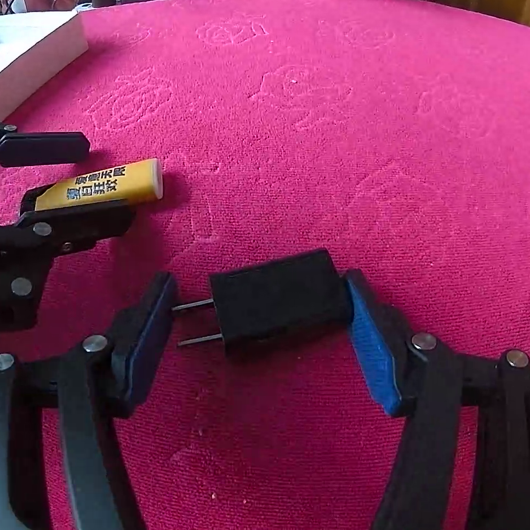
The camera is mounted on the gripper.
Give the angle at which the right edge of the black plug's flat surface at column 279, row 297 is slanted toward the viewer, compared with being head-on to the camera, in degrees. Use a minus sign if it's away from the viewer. -2
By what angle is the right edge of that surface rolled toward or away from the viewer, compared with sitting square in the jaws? toward by 1°
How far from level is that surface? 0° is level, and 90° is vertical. 3°
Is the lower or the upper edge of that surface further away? upper
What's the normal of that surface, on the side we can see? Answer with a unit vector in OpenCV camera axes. [0.00, -0.43, -0.90]
